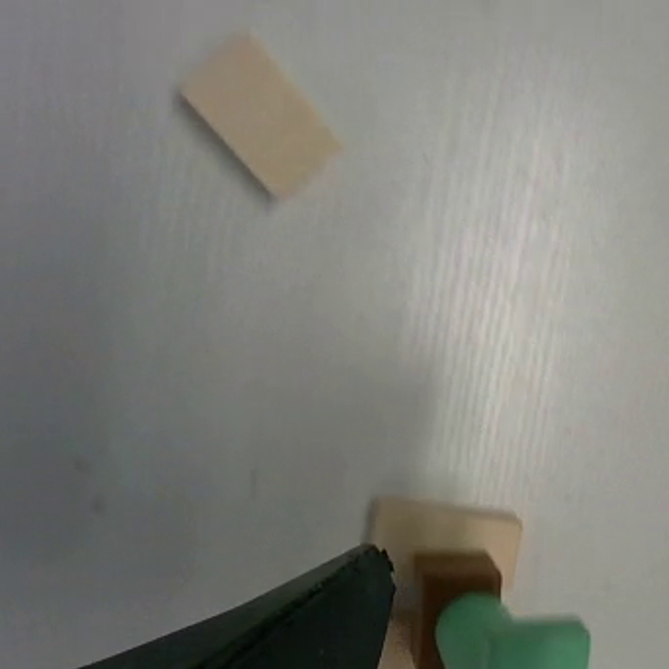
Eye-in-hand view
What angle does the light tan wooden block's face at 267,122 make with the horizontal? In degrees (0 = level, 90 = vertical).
2°.

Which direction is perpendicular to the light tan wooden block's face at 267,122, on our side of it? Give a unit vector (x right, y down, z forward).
[-0.03, 0.00, -1.00]

